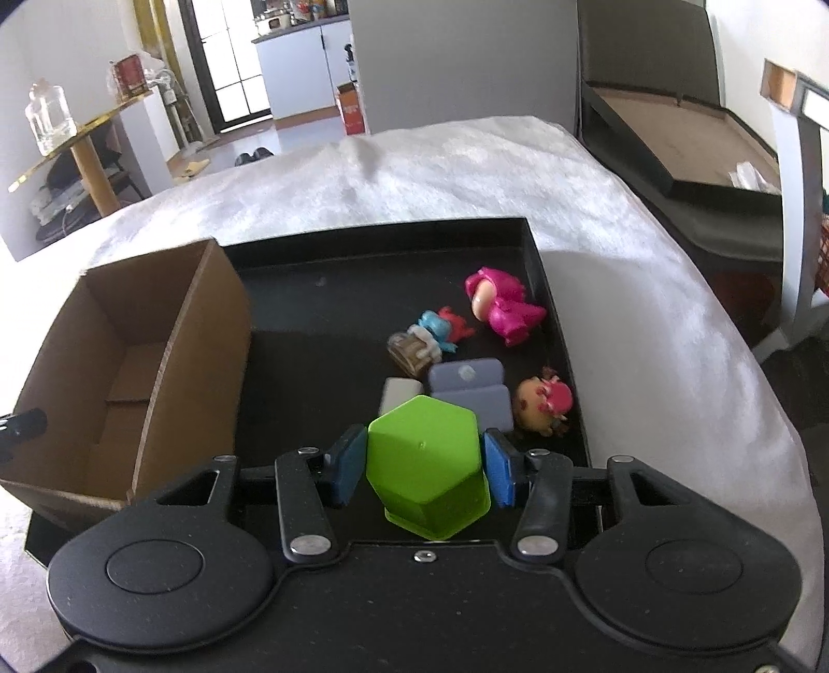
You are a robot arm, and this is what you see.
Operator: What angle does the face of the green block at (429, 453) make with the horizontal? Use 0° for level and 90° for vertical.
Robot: 5°
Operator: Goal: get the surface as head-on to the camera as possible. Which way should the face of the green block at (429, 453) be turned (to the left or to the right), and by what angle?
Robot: turn it right by 6°
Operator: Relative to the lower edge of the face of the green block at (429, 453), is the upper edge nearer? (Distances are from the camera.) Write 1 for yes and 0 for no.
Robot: 0
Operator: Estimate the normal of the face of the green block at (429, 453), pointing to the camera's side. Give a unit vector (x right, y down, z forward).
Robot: (-0.12, -0.74, -0.67)
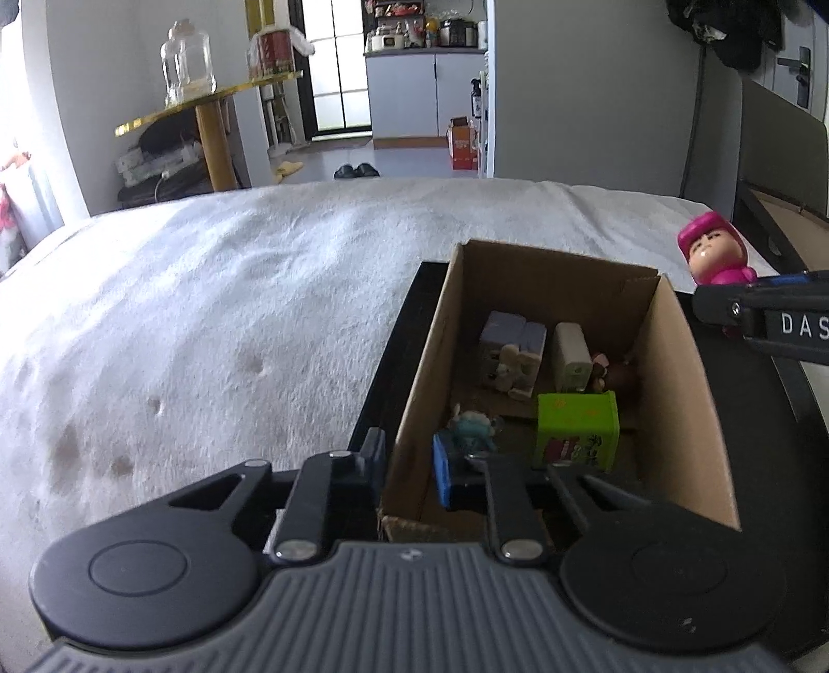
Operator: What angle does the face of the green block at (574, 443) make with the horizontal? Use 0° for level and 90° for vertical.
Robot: 68°
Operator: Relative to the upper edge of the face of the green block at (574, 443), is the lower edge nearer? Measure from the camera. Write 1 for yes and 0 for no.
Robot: 0
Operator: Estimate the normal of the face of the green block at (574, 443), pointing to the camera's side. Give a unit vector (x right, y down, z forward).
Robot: (-0.27, 0.29, -0.92)
